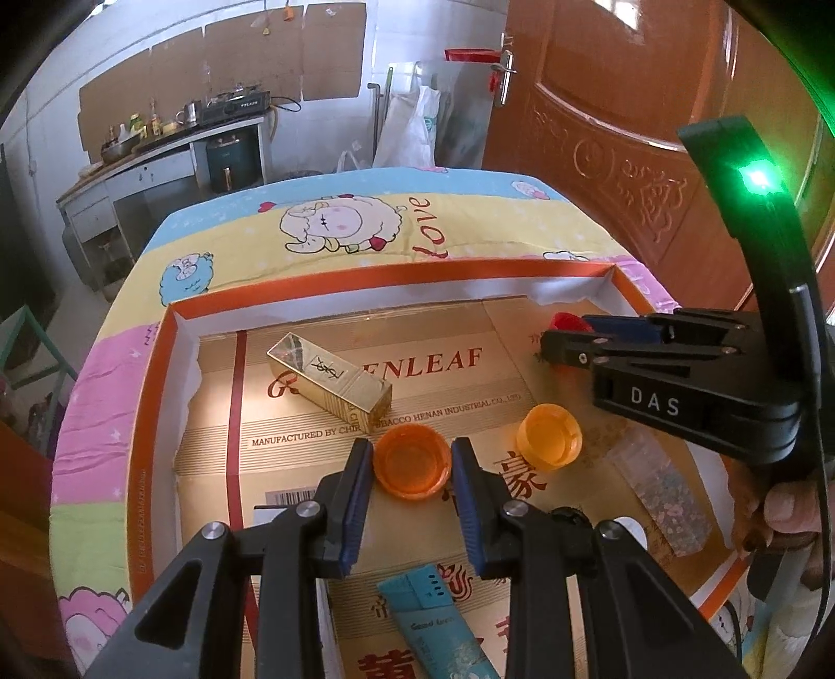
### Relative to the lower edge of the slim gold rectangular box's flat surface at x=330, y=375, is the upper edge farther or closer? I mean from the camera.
farther

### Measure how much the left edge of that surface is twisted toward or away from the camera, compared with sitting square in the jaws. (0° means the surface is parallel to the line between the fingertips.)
toward by 3 deg

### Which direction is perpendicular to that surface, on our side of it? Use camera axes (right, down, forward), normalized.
x=0.08, y=-0.69, z=-0.72

